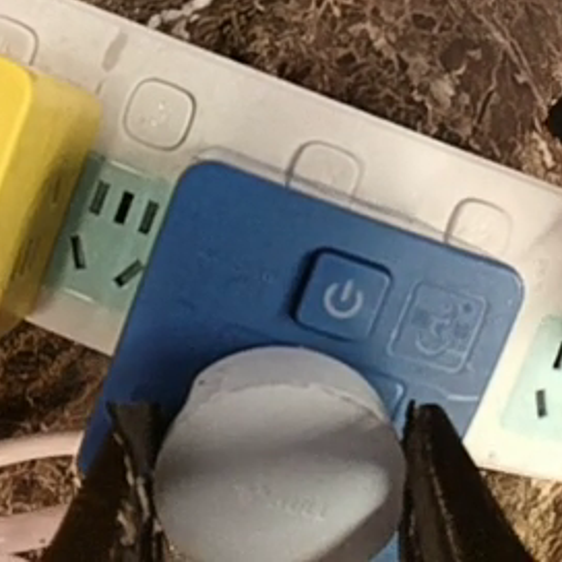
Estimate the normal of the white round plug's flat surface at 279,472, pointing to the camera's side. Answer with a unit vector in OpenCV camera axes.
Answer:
[0.06, 0.12, -0.99]
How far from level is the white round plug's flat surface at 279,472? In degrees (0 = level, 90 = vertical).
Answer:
19°
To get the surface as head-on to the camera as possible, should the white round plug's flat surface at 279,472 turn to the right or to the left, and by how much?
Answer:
turn it 3° left
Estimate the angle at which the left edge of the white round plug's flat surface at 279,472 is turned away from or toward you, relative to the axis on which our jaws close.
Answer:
5° toward
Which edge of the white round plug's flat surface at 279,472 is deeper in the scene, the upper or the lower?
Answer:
lower
